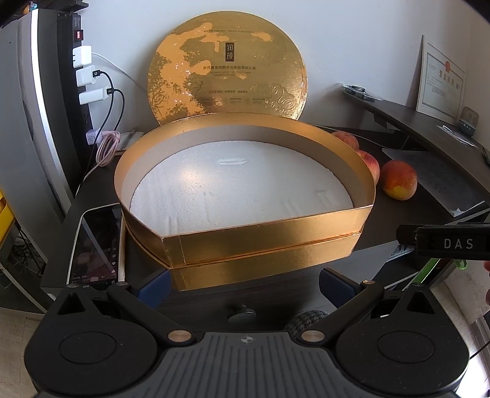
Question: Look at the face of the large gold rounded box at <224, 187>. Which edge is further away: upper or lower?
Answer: Upper.

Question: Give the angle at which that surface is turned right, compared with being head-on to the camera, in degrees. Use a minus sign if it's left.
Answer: 0

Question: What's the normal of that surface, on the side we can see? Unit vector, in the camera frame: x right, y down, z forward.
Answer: (0.05, -0.77, -0.64)

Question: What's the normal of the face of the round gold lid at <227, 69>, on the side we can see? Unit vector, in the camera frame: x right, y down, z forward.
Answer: (0.17, 0.30, -0.94)

